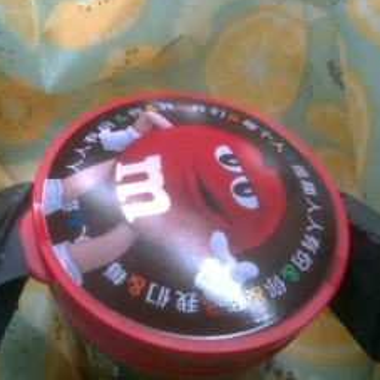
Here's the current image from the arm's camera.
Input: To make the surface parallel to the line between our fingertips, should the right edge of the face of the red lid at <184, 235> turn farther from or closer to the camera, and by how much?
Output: turn it closer to the camera by 2°
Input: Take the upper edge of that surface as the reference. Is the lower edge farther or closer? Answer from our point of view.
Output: closer
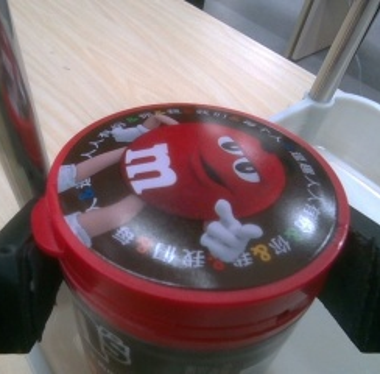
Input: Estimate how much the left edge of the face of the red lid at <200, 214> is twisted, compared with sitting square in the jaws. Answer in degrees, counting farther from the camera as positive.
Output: -3
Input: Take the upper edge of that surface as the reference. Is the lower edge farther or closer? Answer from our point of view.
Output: closer
